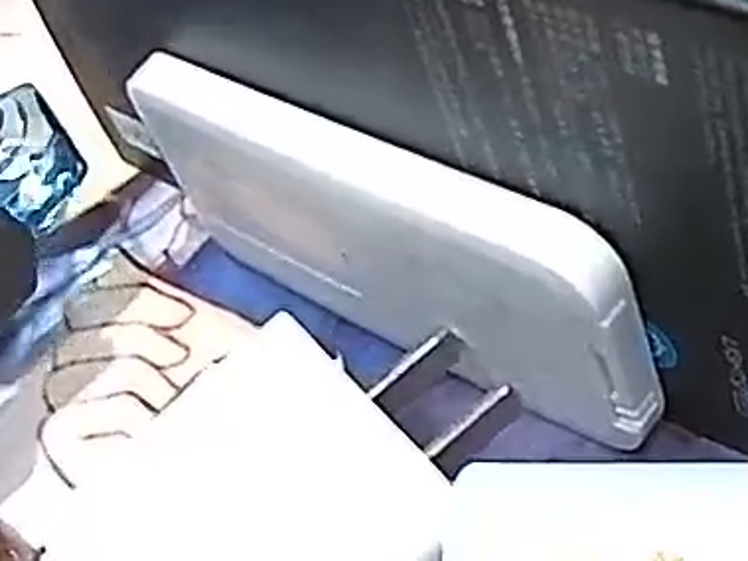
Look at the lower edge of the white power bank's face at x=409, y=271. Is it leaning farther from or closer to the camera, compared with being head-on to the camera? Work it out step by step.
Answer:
Normal (right, down, forward): (-0.63, 0.69, -0.36)
Result: Farther from the camera.
